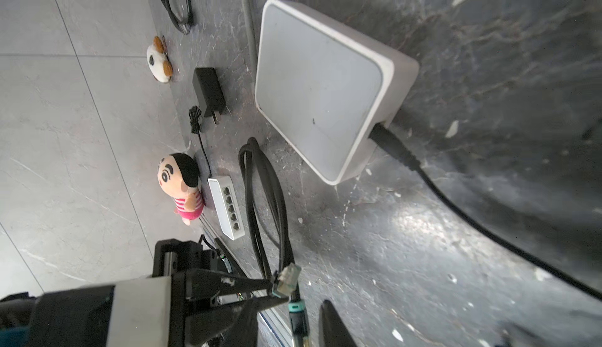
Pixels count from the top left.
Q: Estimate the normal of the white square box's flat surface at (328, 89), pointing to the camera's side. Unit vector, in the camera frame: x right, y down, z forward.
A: (-0.78, 0.24, -0.58)
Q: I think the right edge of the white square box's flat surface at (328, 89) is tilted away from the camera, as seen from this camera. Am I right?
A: no
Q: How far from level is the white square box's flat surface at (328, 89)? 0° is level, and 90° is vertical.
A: 1 degree
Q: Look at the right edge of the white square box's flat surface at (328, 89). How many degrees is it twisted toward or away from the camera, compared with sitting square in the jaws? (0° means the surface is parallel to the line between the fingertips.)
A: 54 degrees toward the camera
